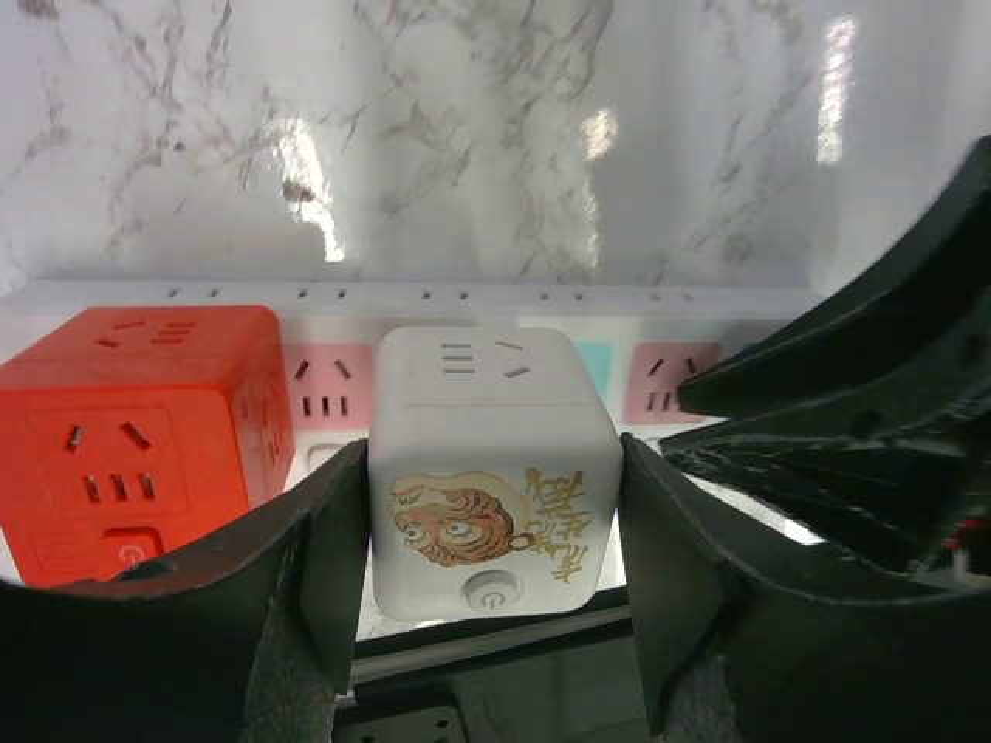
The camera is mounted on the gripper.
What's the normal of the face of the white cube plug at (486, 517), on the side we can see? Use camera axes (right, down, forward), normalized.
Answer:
(0.13, 0.45, -0.88)
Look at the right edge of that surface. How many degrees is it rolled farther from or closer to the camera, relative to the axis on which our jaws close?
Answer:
farther by 8°
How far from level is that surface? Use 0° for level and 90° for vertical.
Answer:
1°
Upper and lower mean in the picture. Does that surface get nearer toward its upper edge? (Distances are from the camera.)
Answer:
yes
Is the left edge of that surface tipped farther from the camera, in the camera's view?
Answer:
no
